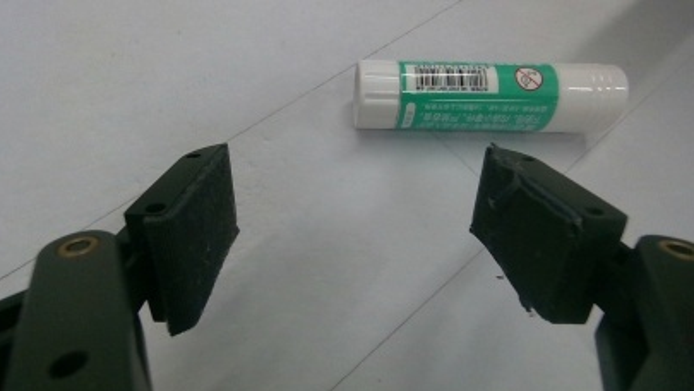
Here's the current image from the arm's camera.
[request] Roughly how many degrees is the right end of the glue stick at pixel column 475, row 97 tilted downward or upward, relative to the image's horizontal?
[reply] 0°
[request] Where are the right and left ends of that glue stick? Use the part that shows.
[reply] column 627, row 98 and column 353, row 97
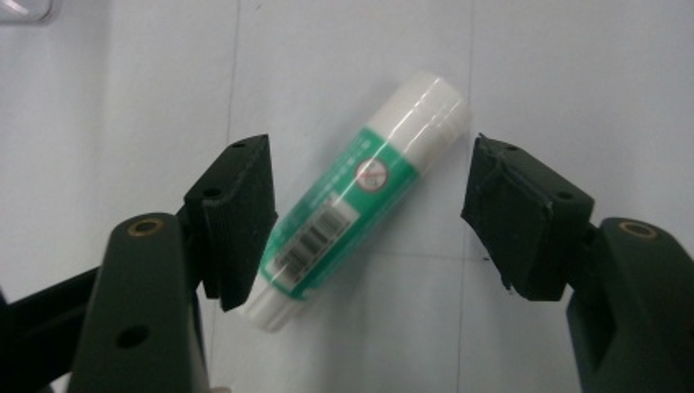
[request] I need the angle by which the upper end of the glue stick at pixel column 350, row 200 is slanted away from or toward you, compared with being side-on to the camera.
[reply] 4° toward
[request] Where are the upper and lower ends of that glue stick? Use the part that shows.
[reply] column 450, row 82 and column 249, row 318
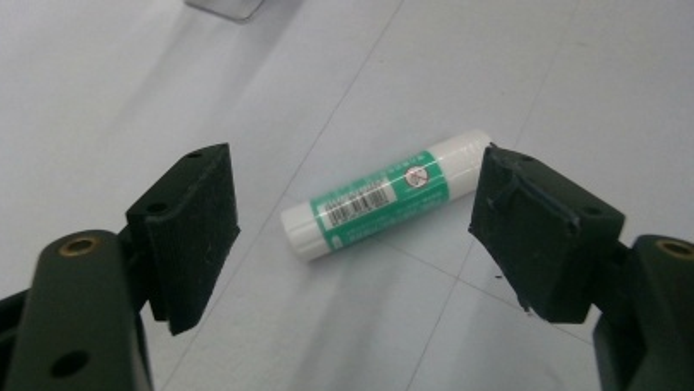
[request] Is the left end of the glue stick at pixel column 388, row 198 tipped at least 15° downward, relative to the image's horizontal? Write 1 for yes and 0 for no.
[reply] 1
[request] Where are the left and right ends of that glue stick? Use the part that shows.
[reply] column 289, row 241 and column 495, row 150
